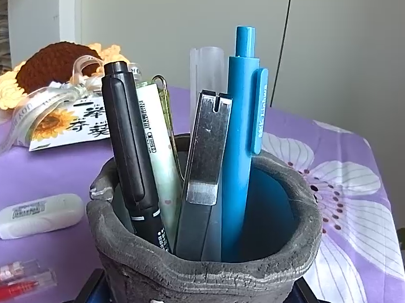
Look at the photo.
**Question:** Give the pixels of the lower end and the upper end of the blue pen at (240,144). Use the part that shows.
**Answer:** (226,261) and (250,27)

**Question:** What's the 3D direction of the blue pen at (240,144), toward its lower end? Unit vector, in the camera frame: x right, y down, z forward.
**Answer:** [-0.07, 0.97, 0.22]

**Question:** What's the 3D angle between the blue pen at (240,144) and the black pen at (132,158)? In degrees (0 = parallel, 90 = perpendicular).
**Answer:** 14°

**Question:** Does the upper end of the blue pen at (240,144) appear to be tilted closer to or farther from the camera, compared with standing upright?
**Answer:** farther

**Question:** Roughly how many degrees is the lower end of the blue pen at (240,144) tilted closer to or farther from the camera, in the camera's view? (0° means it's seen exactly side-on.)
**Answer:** farther by 12°

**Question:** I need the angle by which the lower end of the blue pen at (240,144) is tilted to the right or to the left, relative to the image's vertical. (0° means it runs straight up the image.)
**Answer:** left by 6°

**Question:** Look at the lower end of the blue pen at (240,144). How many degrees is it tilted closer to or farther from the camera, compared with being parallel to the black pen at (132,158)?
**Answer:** 0°

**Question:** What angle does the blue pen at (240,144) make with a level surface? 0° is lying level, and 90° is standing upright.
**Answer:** 73°

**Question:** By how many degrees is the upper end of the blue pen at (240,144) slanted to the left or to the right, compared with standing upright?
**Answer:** left by 5°

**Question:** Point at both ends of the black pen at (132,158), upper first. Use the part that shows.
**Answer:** (113,61) and (156,254)

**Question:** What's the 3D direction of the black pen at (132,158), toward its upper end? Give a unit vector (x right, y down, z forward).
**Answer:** [-0.16, -0.97, -0.18]

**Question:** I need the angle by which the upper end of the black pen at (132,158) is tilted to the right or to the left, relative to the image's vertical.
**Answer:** left by 13°

